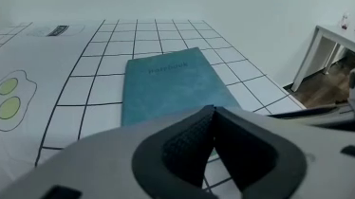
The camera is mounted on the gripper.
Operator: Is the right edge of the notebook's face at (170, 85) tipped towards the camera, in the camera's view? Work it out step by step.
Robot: Normal (right, down, forward): (-0.14, -0.63, -0.77)
Result: yes
